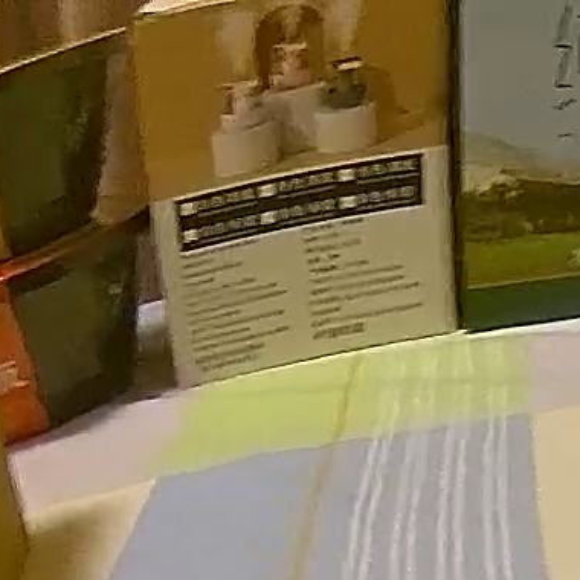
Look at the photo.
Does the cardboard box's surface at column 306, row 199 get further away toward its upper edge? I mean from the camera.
no
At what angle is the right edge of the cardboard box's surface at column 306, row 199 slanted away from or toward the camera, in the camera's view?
0°
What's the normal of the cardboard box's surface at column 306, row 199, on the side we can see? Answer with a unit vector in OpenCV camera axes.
x=0.00, y=0.24, z=-0.97
